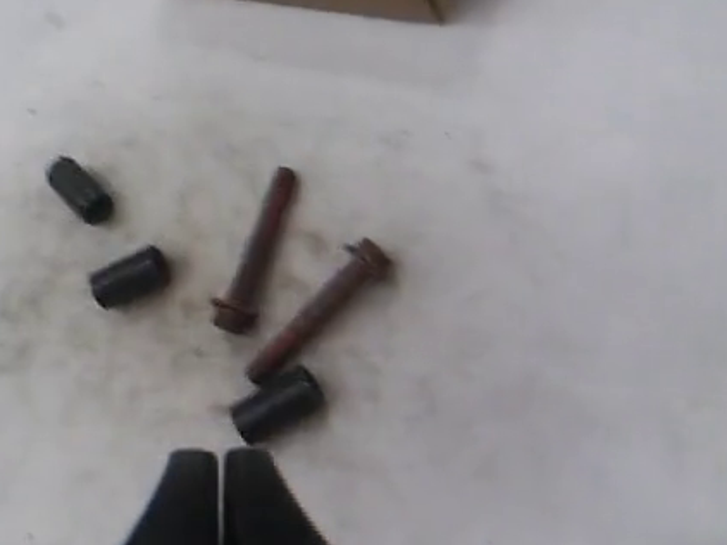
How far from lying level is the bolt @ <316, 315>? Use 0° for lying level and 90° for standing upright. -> 4°
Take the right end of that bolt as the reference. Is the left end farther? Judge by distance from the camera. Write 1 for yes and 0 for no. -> 1
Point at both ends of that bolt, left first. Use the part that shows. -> <251, 380> and <382, 249>
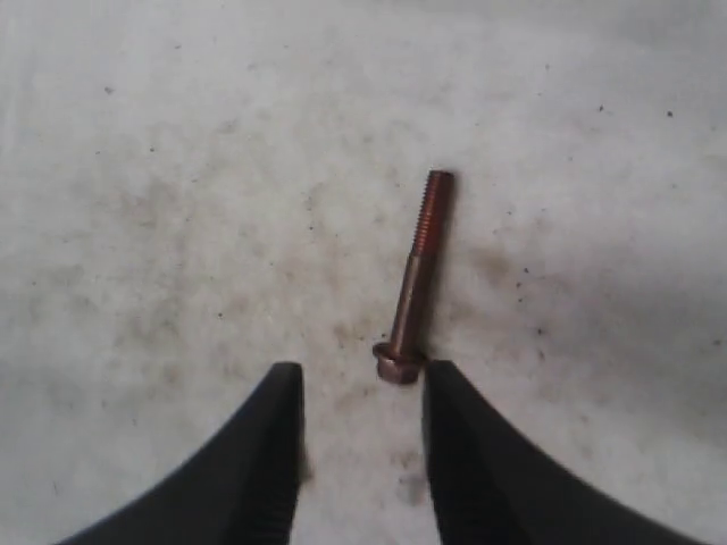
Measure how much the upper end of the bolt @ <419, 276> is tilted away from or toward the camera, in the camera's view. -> toward the camera by 8°
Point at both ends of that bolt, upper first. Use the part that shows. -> <444, 171> and <393, 383>
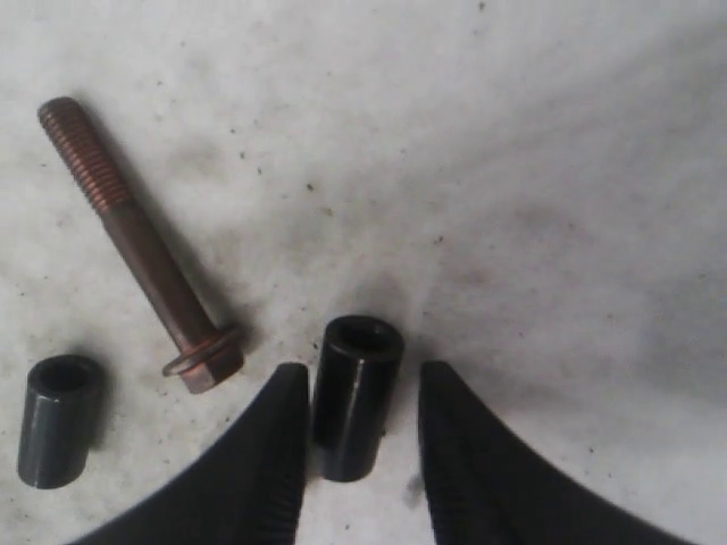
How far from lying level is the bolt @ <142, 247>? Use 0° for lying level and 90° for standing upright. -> 4°
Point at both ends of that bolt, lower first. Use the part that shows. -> <224, 379> and <50, 100>
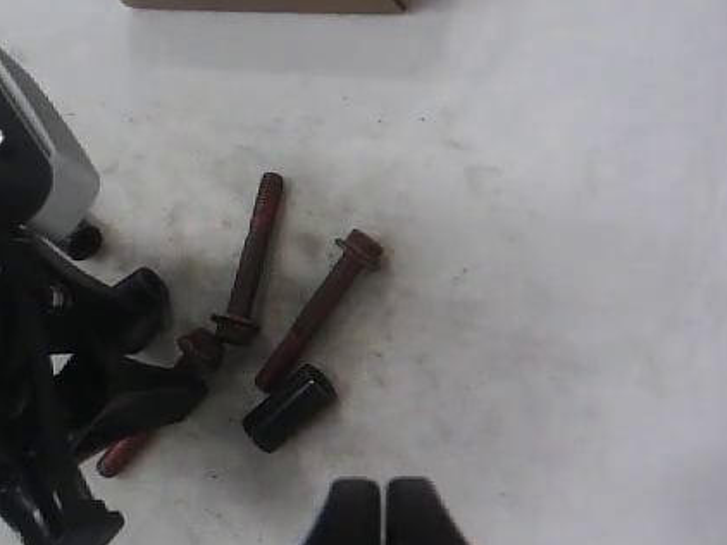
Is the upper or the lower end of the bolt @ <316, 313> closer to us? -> the upper end
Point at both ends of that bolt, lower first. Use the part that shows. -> <261, 389> and <371, 237>
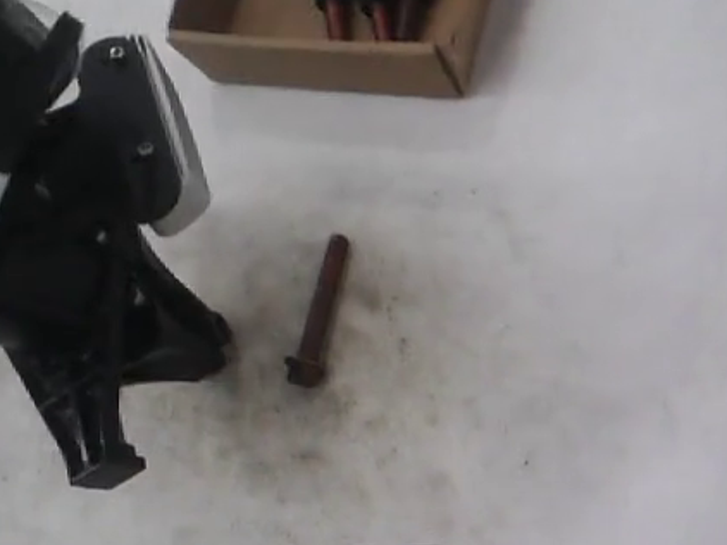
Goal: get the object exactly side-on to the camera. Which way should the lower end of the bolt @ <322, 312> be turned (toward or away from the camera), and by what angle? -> turn it away from the camera by 20°
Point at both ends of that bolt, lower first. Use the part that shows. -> <303, 387> and <342, 236>
